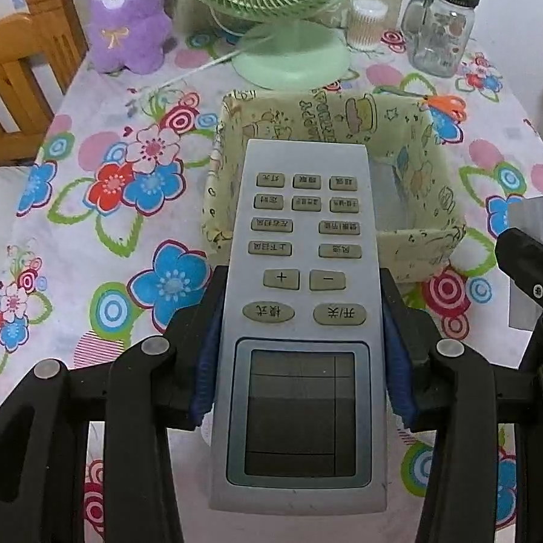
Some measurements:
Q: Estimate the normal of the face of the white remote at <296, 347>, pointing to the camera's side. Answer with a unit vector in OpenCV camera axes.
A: x=-0.03, y=-0.41, z=-0.91
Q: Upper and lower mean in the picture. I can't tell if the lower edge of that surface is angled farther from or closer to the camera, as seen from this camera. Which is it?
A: Closer.
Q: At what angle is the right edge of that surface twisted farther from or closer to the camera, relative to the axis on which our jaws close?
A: 1 deg farther.
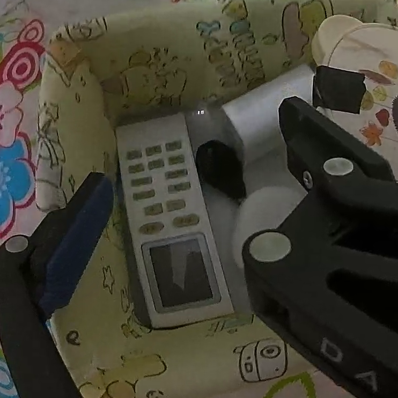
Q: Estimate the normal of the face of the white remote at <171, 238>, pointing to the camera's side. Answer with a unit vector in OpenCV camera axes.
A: x=-0.06, y=-0.19, z=-0.98
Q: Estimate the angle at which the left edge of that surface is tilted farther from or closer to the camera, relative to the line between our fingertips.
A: 0 deg.
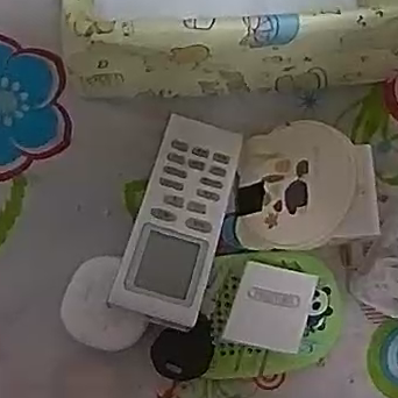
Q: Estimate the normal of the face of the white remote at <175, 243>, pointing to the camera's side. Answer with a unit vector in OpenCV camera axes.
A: x=0.19, y=-0.39, z=-0.90
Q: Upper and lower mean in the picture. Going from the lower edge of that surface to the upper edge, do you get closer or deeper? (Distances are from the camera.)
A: Deeper.
